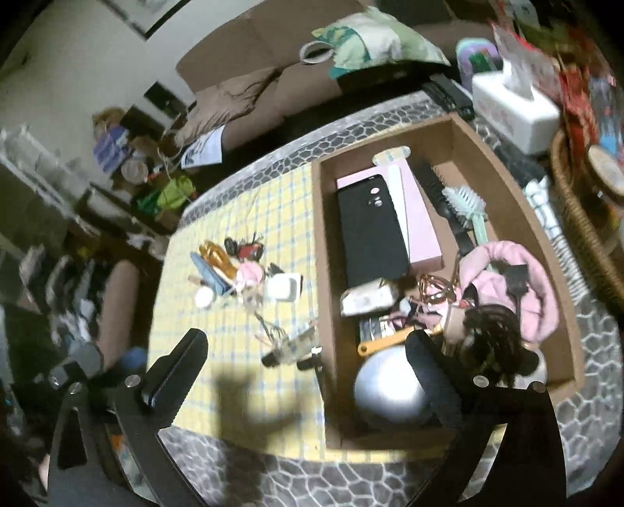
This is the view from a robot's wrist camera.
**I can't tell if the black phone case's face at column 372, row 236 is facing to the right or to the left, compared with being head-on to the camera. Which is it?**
to the left

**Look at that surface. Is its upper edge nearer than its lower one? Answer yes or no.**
no

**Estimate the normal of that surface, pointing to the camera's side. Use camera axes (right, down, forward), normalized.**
(-0.47, -0.47, -0.75)

